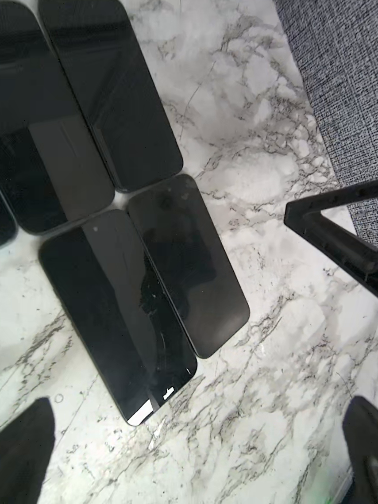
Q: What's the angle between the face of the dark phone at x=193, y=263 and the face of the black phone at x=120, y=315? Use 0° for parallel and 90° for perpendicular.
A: 2 deg.
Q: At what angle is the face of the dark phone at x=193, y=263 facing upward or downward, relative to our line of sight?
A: 3 deg up.
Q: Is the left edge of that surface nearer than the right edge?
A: Yes.
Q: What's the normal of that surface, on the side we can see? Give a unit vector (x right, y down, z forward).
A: (0.48, -0.08, -0.87)
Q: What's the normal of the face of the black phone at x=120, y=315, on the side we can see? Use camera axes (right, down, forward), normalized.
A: (0.51, -0.10, -0.86)
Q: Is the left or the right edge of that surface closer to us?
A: Left.
